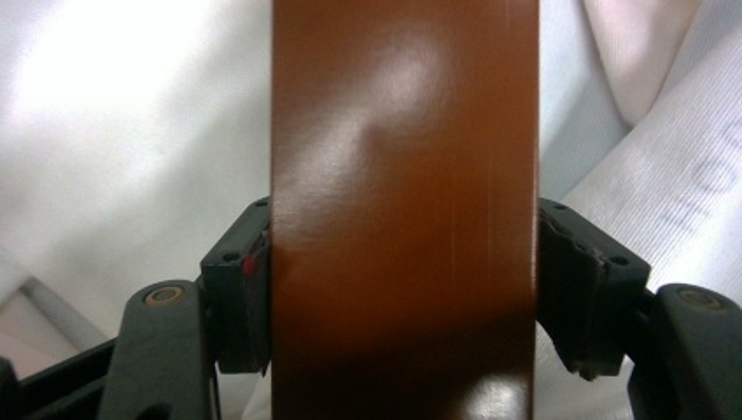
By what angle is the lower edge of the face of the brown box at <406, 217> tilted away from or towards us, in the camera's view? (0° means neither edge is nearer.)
3 degrees away
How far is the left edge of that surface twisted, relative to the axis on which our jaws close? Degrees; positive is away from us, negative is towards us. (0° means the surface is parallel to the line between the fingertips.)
1
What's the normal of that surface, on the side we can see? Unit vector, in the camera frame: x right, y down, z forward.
(-0.03, 0.03, -1.00)
